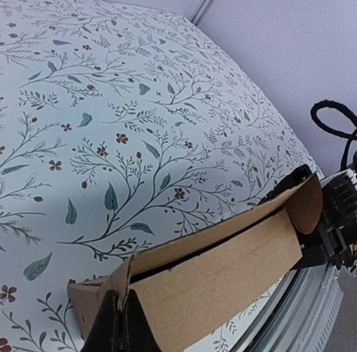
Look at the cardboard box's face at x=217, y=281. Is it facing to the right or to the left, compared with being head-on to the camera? right
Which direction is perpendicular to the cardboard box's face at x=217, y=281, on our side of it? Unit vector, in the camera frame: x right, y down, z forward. x=0.55, y=-0.33, z=-0.77
